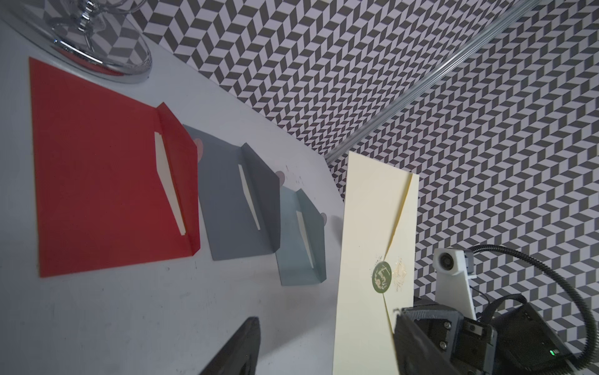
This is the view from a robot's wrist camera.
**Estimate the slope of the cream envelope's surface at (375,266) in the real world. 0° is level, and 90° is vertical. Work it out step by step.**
Normal (right, down, forward): (0.37, -0.10, -0.92)
Up: (0.73, -0.53, -0.43)
Result: 44 degrees

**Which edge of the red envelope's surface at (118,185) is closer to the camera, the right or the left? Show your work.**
Normal (right, down, forward): (0.73, -0.52, -0.43)
Result: left

